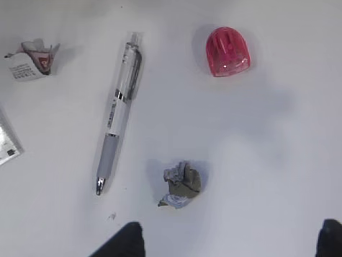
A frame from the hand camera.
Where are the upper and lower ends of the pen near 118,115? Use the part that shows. 139,33 and 97,195
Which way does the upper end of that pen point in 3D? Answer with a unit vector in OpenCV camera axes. (0.25, -0.97, 0.08)
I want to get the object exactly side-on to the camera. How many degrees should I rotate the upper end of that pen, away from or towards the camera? Turn it 4° towards the camera
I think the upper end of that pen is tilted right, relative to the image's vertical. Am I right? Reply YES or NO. YES
